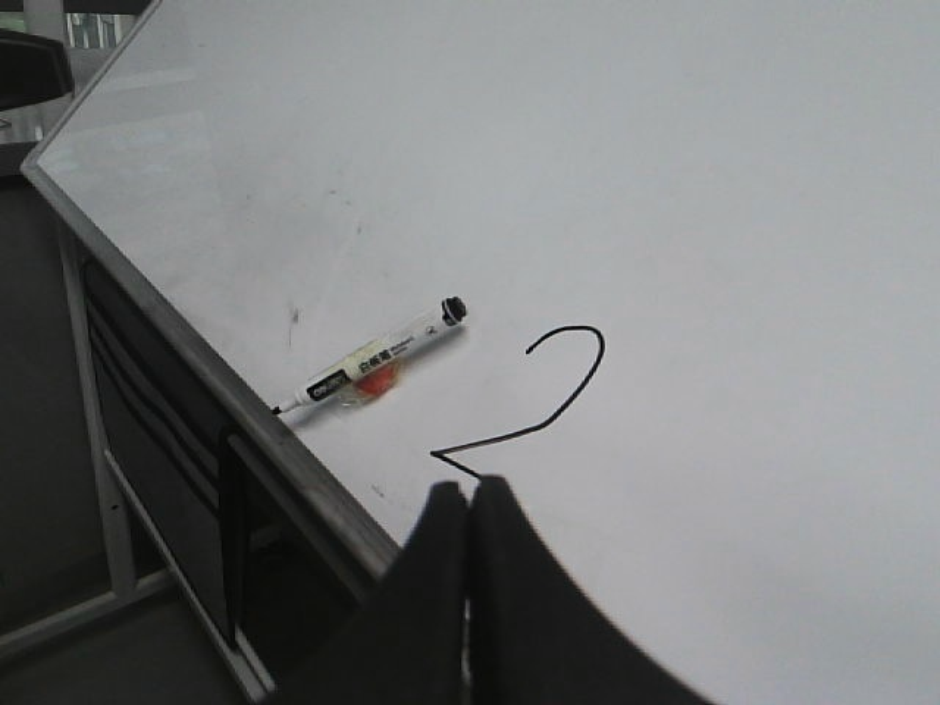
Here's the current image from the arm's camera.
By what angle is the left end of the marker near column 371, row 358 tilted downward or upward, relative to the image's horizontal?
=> down by 28°
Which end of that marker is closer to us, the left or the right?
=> right
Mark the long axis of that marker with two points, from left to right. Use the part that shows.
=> column 273, row 411 and column 465, row 307
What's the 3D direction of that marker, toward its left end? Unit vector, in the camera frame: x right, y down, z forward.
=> x=-0.87, y=0.46, z=0.20
